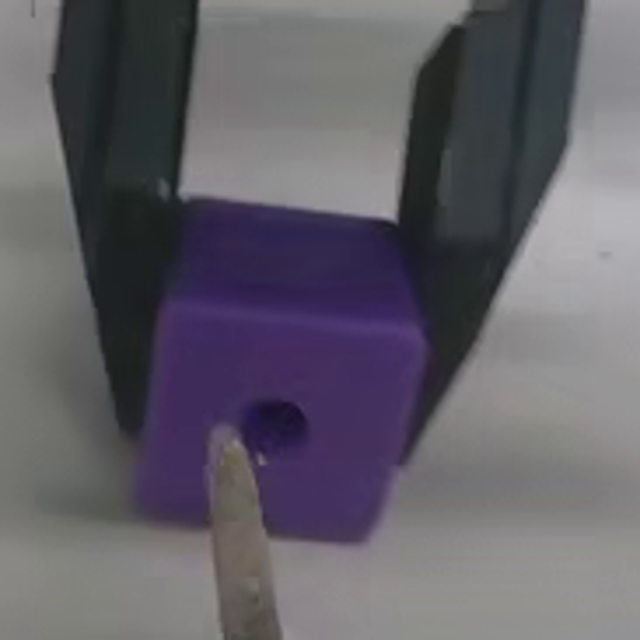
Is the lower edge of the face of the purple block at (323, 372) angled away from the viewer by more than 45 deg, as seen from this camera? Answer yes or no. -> no
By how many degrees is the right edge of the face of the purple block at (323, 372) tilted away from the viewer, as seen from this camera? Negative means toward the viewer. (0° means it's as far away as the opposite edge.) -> 2
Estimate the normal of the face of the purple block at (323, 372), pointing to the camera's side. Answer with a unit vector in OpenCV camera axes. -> [0.03, 0.46, -0.89]
